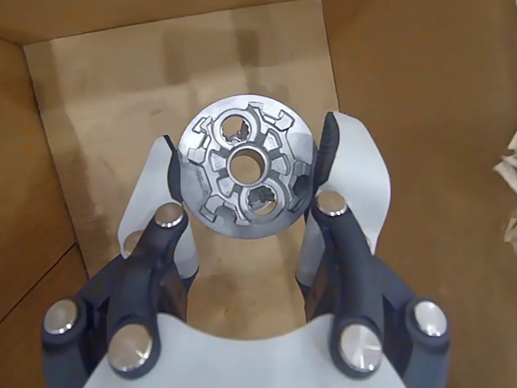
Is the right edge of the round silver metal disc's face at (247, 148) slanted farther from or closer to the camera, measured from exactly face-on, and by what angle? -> Farther from the camera by 1°
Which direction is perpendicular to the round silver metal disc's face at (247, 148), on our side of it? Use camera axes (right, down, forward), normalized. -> [0.04, 0.07, -1.00]
